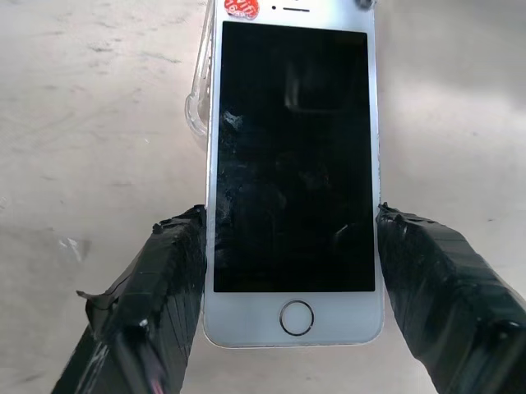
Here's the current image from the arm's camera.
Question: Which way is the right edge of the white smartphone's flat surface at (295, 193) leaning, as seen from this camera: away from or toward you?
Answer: Away.

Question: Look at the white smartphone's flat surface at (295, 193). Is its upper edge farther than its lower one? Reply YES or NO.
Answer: YES

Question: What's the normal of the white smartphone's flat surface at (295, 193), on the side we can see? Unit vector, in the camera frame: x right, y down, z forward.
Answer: (0.08, -0.14, -0.99)

